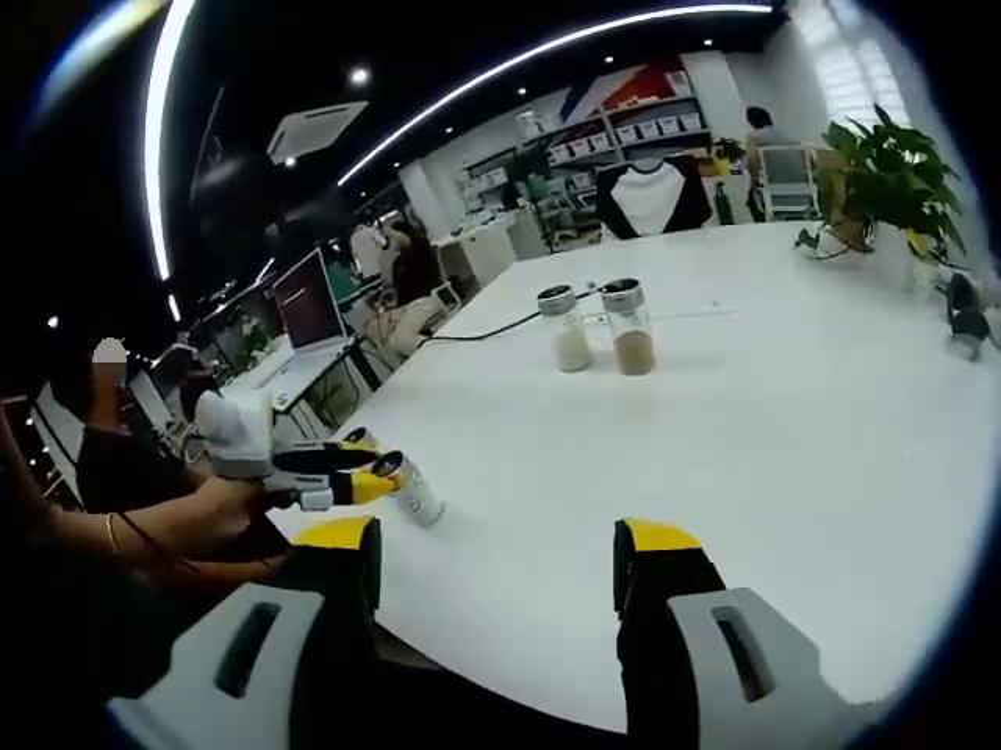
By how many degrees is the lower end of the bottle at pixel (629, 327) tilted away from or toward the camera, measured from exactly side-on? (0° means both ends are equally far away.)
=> away from the camera by 27°
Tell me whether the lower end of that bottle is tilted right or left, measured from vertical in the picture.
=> right
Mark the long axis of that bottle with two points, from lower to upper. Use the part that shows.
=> (639, 374) and (617, 280)
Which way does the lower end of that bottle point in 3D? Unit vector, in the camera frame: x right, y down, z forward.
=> x=0.38, y=0.81, z=0.45
